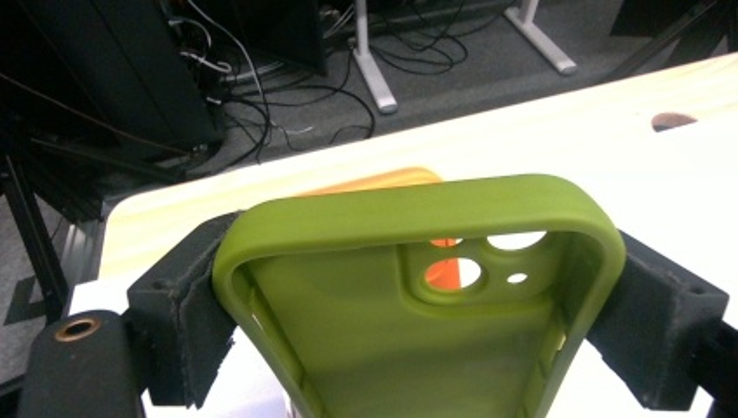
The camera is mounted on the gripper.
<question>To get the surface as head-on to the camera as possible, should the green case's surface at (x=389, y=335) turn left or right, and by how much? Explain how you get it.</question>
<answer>Normal (right, down, forward): [0.00, 0.59, -0.81]
Result: Turn it 3° left.</answer>
